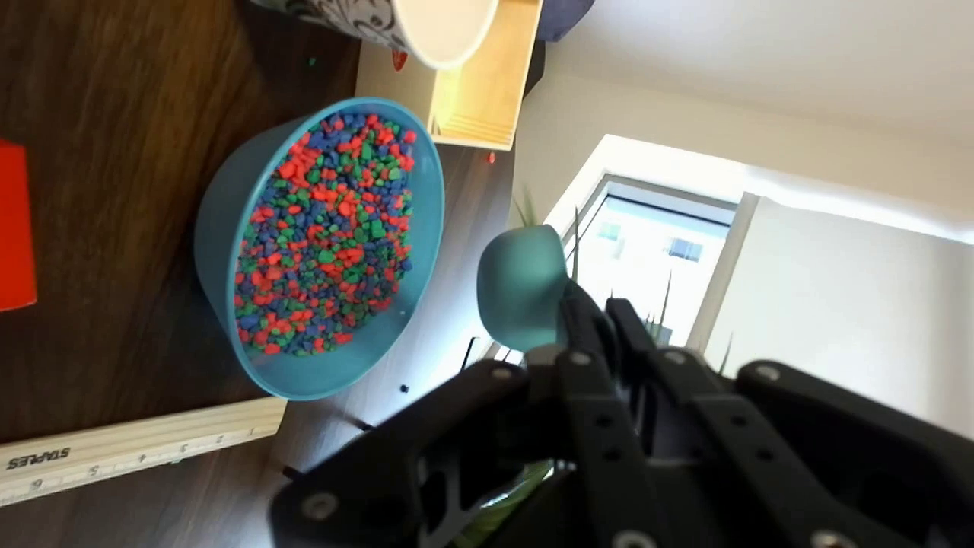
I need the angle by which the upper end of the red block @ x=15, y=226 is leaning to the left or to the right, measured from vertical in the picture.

left by 3°

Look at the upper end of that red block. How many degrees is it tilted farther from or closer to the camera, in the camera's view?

closer by 16°

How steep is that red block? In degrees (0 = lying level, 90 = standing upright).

1°

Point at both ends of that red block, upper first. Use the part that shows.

x=11, y=141 and x=18, y=310

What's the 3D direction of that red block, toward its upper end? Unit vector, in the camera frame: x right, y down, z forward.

x=0.19, y=-0.94, z=-0.28

